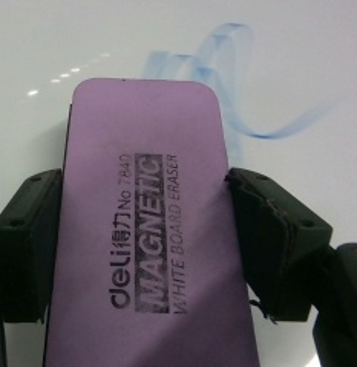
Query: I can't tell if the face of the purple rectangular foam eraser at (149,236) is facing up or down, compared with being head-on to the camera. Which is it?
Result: up
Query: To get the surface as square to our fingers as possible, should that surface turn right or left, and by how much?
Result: turn it left by 3 degrees
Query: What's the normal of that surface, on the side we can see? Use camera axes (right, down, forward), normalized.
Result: (0.20, -0.43, -0.88)
